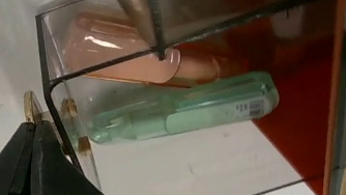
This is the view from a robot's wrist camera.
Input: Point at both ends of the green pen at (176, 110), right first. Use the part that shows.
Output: (277, 91) and (85, 127)
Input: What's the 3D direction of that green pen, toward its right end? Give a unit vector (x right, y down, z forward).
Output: (0.98, -0.20, -0.07)
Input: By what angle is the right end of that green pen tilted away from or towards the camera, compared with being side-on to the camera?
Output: Towards by 4 deg
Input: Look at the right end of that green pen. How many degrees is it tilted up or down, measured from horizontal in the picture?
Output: Up by 11 deg
